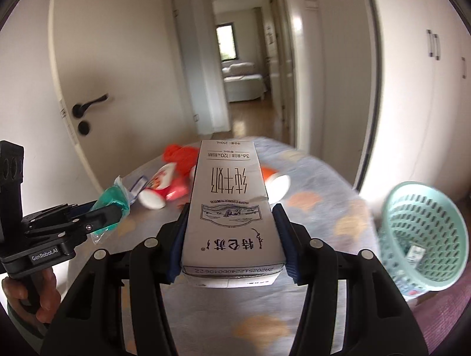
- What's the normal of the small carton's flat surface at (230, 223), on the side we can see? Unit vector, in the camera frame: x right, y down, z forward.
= (0.08, -0.78, -0.62)
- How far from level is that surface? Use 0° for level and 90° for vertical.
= 14 deg
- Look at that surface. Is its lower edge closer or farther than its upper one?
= Closer
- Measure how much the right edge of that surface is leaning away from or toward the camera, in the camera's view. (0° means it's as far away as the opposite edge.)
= Away by 4 deg
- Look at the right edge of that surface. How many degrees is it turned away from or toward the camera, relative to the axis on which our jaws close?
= Away by 4 deg
